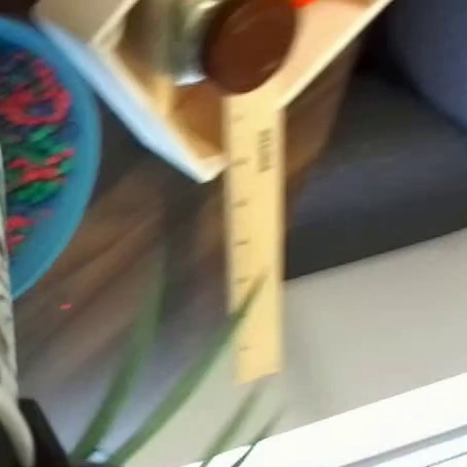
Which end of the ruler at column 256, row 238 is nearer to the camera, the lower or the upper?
the upper end
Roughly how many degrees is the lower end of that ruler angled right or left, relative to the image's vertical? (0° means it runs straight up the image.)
1° right
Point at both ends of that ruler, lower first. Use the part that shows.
column 258, row 382 and column 253, row 87
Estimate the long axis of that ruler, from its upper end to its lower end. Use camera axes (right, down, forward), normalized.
x=0.06, y=0.89, z=0.46
